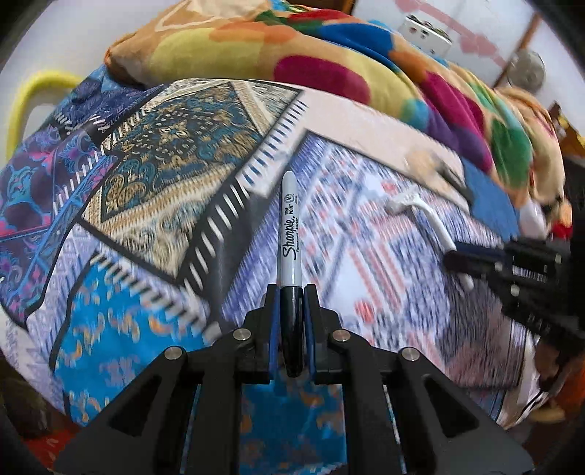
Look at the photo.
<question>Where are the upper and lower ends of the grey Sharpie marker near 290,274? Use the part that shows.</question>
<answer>289,171 and 292,376</answer>
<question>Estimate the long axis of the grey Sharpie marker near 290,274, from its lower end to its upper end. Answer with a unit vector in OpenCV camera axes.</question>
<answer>(-0.02, -0.86, 0.51)</answer>
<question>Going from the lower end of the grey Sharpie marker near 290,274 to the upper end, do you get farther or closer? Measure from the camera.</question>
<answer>farther</answer>
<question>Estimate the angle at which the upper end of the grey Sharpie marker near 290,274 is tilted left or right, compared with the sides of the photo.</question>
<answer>1° left</answer>
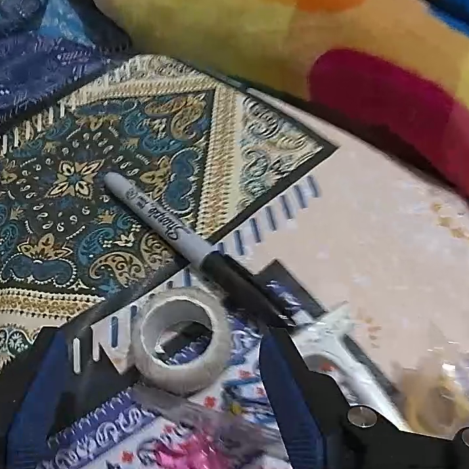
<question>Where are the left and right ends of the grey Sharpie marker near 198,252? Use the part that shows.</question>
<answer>104,175 and 291,330</answer>
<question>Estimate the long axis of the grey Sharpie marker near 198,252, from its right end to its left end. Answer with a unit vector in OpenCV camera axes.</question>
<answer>(-0.72, -0.54, 0.43)</answer>
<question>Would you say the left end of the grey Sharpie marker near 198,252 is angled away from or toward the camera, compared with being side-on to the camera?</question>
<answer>away</answer>
